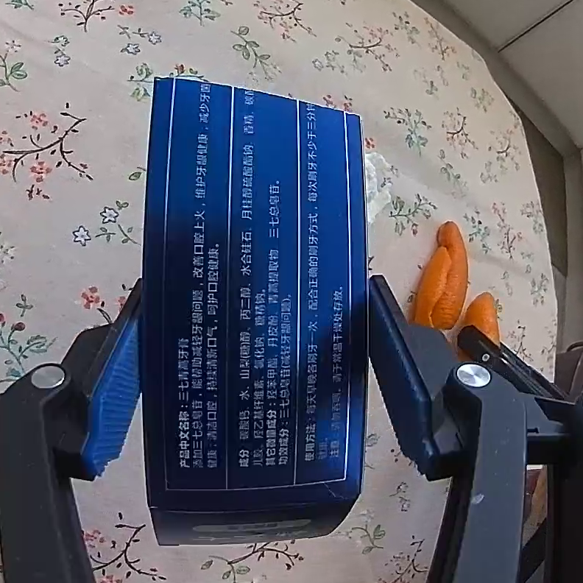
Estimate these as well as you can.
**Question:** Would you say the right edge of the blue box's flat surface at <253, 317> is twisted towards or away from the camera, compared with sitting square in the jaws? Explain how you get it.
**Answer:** Normal (right, down, forward): x=0.29, y=-0.04, z=-0.96
Line between the fingertips: x=1.00, y=-0.01, z=0.08
Result: away

